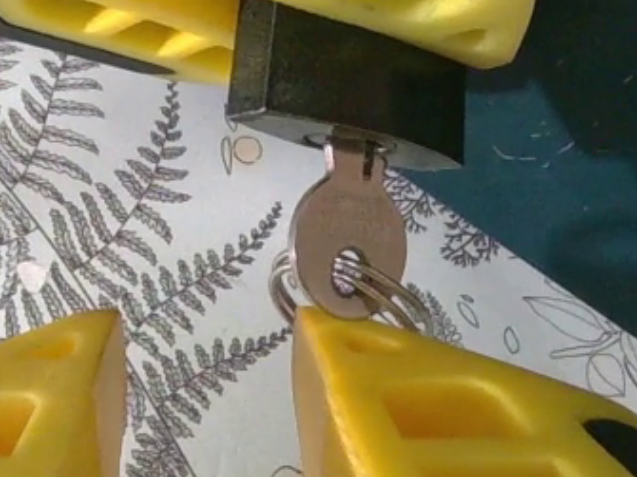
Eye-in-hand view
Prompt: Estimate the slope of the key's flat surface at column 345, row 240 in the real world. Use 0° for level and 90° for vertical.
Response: 35 degrees.

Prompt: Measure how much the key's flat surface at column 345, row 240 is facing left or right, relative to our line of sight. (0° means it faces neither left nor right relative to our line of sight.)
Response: Right by 34 degrees.

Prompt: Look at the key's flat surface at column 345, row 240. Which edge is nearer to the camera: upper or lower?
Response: The upper edge.

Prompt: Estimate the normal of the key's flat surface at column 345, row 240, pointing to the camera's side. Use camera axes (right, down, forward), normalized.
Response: x=0.53, y=0.16, z=-0.83

